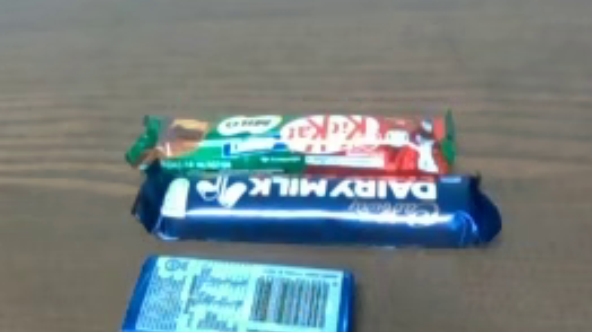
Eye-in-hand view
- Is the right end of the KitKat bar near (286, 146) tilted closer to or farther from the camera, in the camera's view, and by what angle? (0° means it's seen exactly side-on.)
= 8° closer
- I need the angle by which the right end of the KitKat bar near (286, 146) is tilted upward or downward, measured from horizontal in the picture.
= 1° down
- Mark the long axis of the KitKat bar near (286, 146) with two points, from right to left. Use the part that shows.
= (453, 150) and (127, 142)
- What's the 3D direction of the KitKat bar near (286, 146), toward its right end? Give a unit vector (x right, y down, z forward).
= [0.99, 0.04, -0.12]
